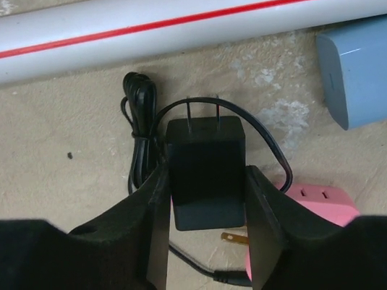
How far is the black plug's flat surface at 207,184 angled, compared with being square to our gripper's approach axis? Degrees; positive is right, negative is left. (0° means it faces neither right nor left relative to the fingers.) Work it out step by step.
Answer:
Normal (right, down, forward): [-0.01, 0.43, -0.90]
Fingers: [0.04, -0.78, 0.63]
Result: 3
